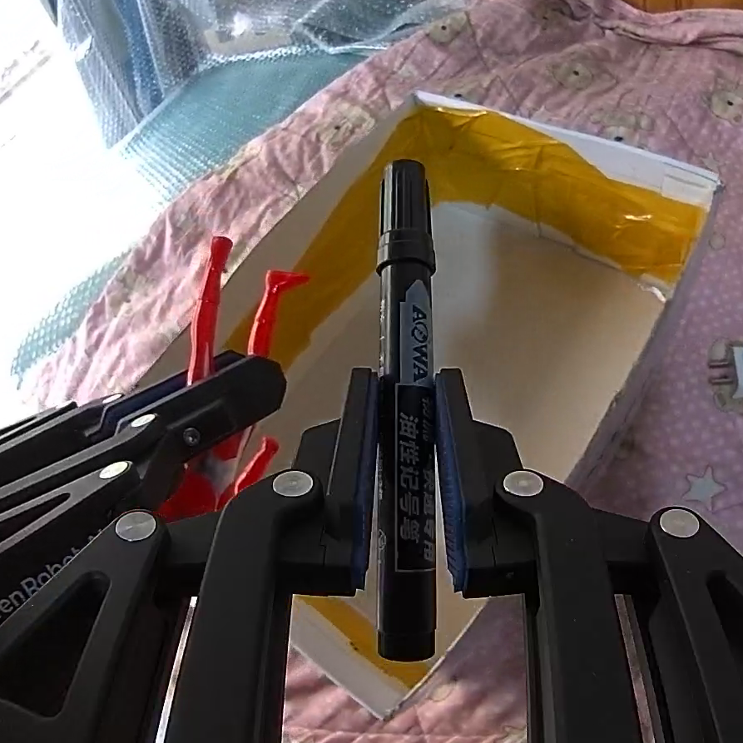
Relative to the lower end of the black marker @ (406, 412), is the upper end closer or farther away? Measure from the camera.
farther away
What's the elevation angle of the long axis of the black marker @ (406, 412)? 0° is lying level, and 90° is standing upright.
11°
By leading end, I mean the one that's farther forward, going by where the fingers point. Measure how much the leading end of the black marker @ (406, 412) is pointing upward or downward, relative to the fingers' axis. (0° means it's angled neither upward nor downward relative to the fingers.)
up by 46°
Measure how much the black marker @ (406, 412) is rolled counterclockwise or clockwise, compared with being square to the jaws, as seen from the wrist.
0°
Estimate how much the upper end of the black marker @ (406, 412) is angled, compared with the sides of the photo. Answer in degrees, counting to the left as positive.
0
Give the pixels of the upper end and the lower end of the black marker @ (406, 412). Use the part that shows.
(404, 160) and (407, 661)
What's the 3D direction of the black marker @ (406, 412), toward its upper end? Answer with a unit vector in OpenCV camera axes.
[0.02, -0.96, 0.28]
